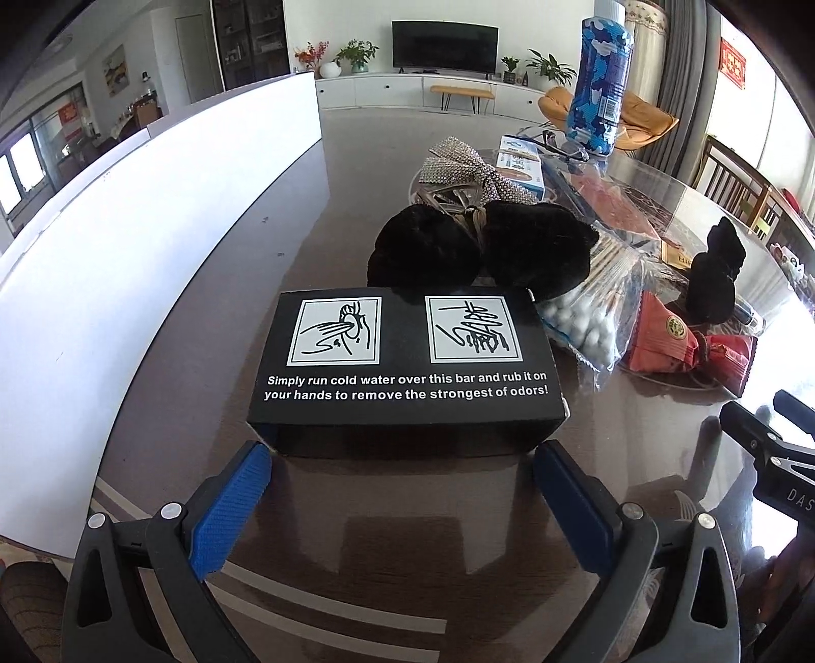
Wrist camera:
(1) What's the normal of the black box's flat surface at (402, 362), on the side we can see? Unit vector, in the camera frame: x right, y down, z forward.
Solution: x=0.00, y=-0.61, z=-0.79
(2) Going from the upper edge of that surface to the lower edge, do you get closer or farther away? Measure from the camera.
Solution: Closer.
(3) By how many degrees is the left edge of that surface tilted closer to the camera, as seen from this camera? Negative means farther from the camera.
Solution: -1
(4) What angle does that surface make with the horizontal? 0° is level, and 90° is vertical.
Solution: 1 degree.
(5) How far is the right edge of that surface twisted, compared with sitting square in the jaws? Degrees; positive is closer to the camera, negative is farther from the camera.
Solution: 2
